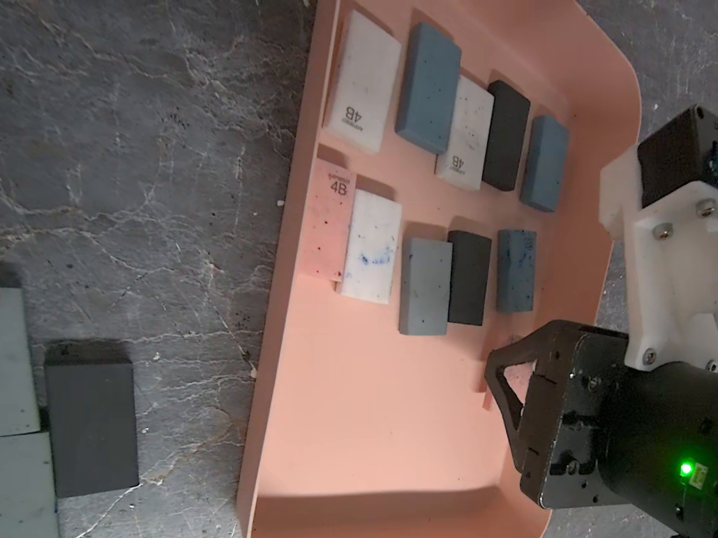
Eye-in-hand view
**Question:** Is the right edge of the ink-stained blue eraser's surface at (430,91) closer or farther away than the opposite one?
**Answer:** farther away

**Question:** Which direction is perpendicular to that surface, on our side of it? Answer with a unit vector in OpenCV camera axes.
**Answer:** (0.41, 0.05, -0.91)

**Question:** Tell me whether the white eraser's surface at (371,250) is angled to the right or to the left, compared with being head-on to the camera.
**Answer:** right

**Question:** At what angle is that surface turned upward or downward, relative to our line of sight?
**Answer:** up by 3°

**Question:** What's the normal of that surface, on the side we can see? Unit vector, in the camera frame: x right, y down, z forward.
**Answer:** (0.44, -0.01, -0.90)

